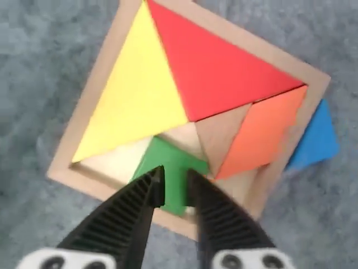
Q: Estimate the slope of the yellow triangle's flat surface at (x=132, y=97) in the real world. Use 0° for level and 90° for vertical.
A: 1 deg
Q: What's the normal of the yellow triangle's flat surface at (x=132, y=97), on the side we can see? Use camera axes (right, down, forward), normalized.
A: x=0.01, y=0.11, z=-0.99
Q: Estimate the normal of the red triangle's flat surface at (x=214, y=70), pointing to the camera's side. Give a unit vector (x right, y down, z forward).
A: x=0.05, y=0.09, z=-0.99
